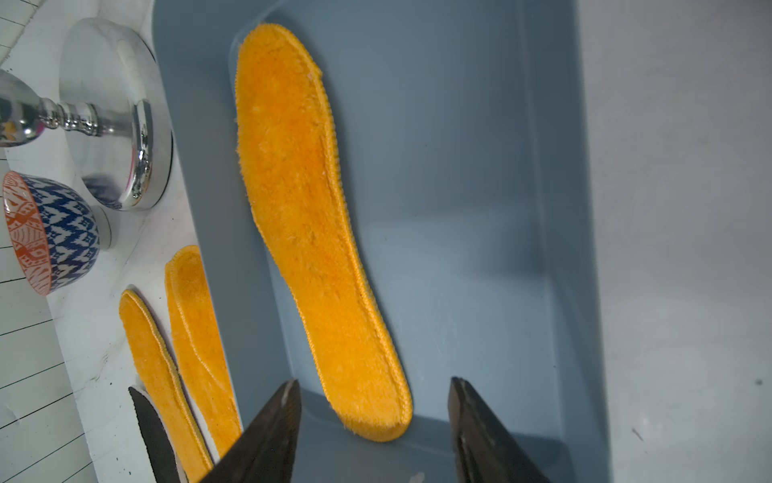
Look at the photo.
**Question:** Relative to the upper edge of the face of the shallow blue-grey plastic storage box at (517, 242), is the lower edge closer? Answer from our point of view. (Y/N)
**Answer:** N

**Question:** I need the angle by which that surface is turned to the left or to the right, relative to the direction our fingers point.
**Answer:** left by 22°

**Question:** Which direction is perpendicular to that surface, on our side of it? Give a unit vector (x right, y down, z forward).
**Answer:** (-0.33, 0.19, -0.93)

